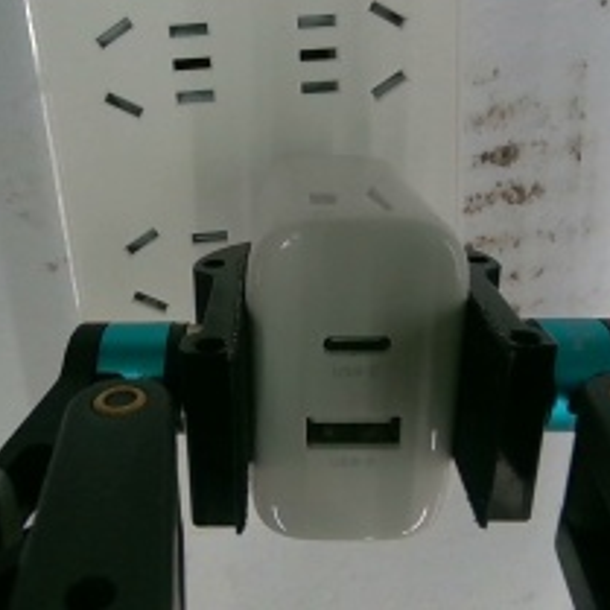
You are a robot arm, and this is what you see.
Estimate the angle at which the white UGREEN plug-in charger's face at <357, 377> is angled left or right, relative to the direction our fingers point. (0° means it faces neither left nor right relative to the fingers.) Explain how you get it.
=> Normal (right, down, forward): (0.07, 0.32, -0.94)
Fingers: (-0.05, -0.38, 0.93)
Result: right by 1 degree
